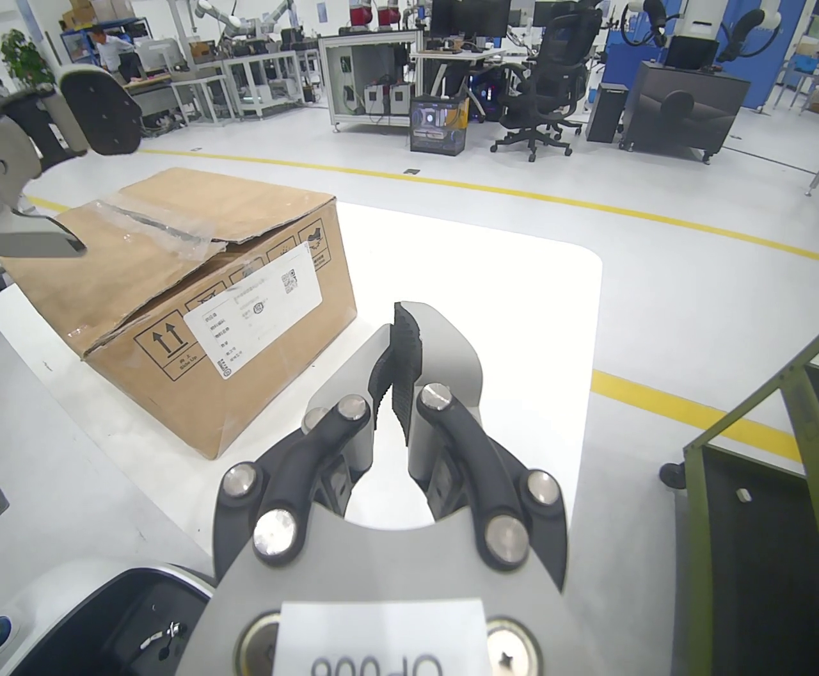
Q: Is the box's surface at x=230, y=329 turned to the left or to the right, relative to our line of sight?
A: right
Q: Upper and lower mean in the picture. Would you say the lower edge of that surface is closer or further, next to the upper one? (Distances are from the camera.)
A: further
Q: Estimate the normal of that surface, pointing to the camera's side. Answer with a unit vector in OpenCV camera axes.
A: x=0.86, y=0.36, z=-0.38
